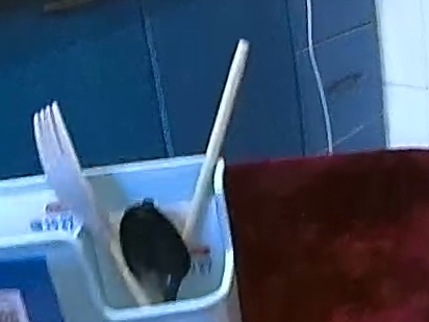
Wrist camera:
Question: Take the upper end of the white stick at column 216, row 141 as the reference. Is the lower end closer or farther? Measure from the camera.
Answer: farther

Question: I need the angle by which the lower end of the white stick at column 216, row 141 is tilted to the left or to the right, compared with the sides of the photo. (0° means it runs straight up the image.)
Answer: left by 16°

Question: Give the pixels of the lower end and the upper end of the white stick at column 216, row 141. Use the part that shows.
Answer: column 187, row 242 and column 245, row 40

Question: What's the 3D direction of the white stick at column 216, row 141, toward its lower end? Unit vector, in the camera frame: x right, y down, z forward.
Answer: [-0.27, 0.92, 0.28]

